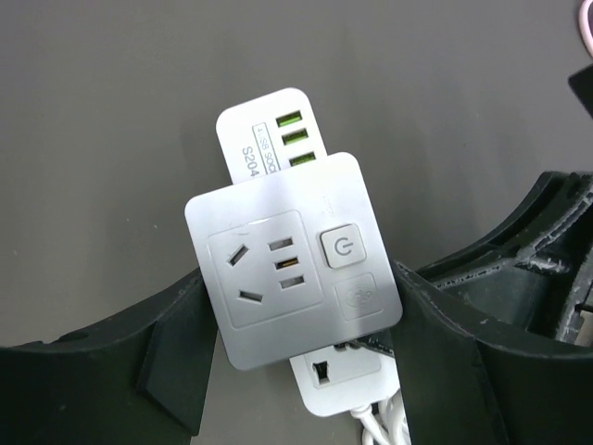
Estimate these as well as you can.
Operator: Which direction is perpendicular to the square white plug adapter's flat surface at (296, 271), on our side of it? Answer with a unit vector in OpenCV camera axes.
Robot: [0.02, -0.11, -0.99]
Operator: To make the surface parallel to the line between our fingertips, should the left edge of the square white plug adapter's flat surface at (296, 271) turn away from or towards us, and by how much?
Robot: Turn it away from us by 3 deg.
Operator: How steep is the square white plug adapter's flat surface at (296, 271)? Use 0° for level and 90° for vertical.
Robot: 18 deg.
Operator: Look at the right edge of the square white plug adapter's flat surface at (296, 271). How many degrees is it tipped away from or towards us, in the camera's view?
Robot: Away by 1 deg.
